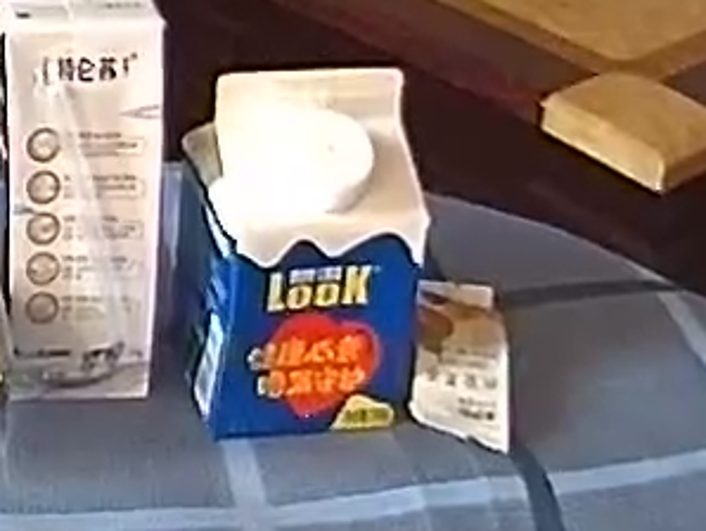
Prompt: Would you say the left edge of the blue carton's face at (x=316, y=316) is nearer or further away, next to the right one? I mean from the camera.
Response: nearer

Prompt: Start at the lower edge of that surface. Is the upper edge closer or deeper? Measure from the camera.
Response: closer

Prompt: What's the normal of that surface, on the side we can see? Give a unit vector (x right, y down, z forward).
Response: [0.37, 0.45, -0.81]

